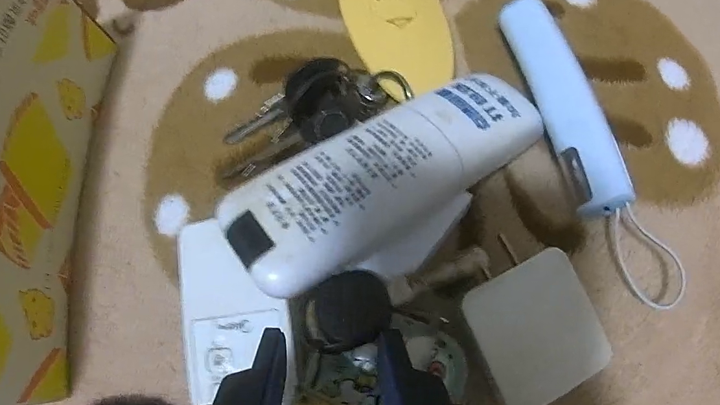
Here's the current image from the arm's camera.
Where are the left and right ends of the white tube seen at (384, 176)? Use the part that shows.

(240, 262) and (528, 94)

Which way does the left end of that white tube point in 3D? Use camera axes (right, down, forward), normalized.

[-0.80, 0.48, -0.37]

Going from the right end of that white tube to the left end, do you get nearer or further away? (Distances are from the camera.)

Nearer.

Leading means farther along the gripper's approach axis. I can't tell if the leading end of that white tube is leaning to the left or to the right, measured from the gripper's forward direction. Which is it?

Right.

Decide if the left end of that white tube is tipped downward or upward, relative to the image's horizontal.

Down.

